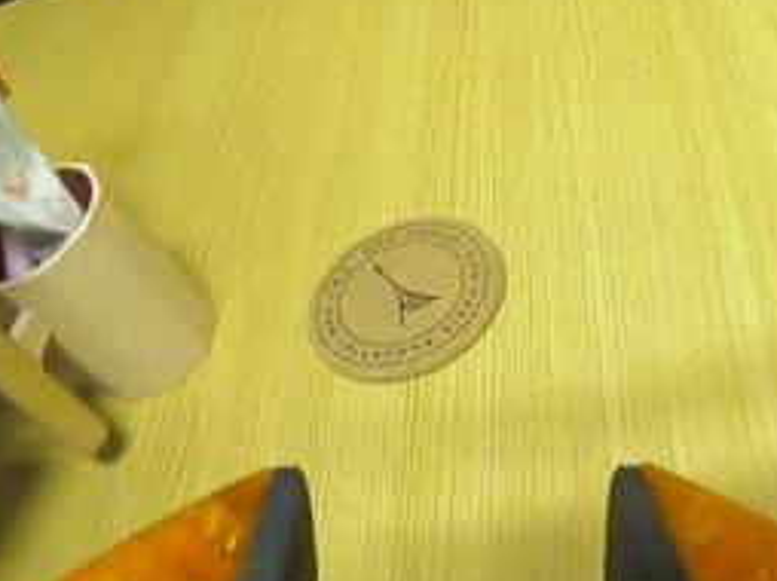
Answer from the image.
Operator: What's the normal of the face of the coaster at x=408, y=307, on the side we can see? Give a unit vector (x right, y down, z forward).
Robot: x=-0.44, y=-0.55, z=-0.71
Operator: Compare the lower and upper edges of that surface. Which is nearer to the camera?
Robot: lower
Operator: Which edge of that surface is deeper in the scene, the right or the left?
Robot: left
